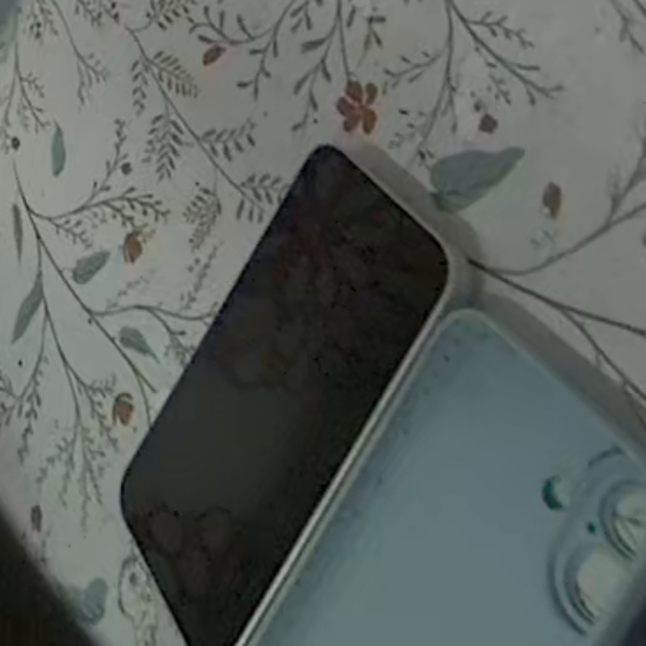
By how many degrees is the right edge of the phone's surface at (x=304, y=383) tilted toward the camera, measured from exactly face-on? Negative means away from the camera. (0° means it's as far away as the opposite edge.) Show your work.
Normal (right, down, forward): (-0.69, -0.28, -0.66)
Result: 47
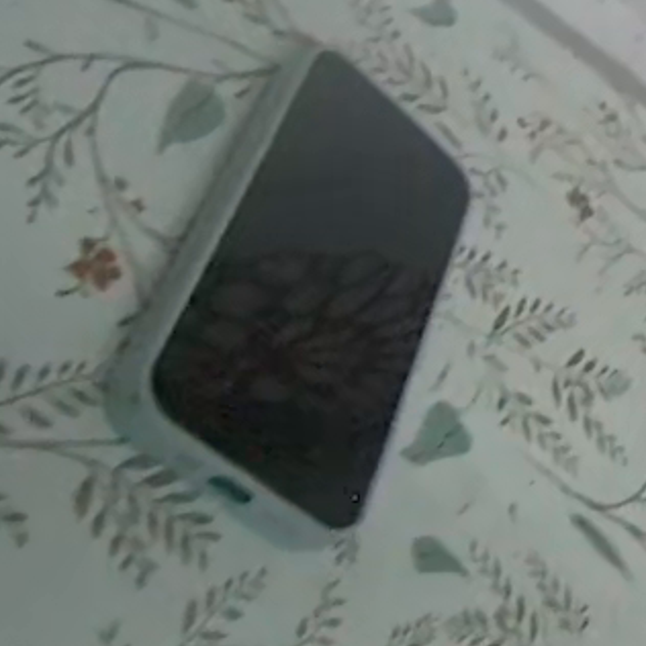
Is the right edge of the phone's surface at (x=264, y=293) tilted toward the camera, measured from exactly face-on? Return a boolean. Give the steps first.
Normal (right, down, forward): (0.73, -0.35, -0.58)
Result: false
